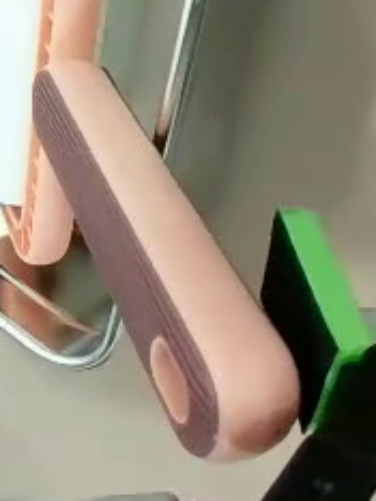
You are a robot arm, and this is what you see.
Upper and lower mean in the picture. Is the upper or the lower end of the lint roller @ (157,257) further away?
upper

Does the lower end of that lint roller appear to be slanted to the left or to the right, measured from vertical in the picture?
right

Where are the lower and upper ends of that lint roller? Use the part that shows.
(263,451) and (52,62)

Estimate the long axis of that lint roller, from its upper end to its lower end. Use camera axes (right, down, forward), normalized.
x=0.39, y=0.65, z=-0.65

